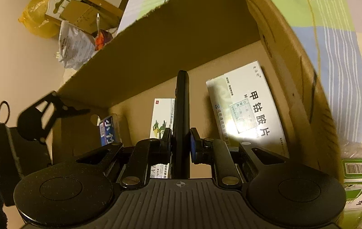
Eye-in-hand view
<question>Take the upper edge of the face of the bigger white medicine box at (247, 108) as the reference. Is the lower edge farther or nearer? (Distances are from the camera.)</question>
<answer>Nearer</answer>
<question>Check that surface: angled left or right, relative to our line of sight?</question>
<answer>Left</answer>
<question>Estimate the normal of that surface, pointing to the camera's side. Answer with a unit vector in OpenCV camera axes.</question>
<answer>(-0.52, -0.12, -0.85)</answer>
